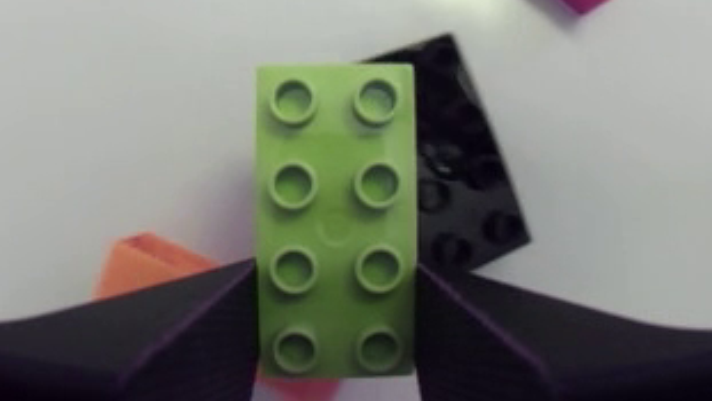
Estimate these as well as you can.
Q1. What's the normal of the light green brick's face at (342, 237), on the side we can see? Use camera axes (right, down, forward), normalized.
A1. [0.02, 0.11, -0.99]

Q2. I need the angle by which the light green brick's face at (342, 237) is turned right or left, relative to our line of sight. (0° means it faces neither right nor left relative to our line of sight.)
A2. 0 degrees

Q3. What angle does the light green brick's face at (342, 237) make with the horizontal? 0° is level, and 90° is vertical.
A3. 8 degrees

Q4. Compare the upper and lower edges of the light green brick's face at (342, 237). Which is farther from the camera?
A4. the lower edge

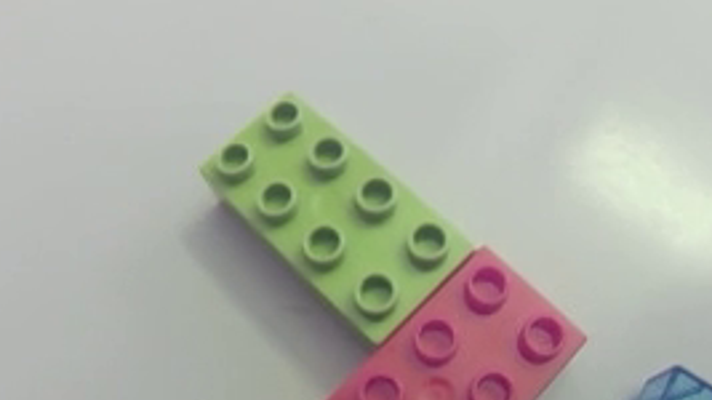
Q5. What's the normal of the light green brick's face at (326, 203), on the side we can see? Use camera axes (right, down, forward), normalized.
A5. [-0.09, -0.45, -0.89]

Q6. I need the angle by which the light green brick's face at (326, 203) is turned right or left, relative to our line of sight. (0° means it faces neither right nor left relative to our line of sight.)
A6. left by 9 degrees

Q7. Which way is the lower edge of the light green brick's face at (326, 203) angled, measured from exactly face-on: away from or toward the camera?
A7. toward the camera

